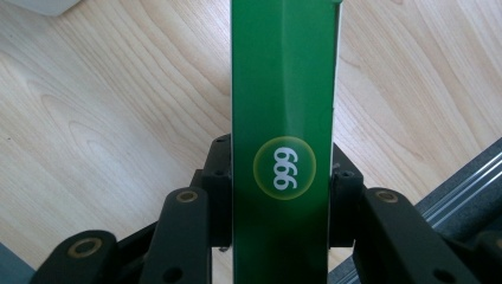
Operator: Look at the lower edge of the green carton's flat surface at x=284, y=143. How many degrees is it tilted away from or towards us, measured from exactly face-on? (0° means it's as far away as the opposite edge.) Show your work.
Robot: Normal (right, down, forward): [-0.04, 0.13, -0.99]
Result: Away from us by 8°
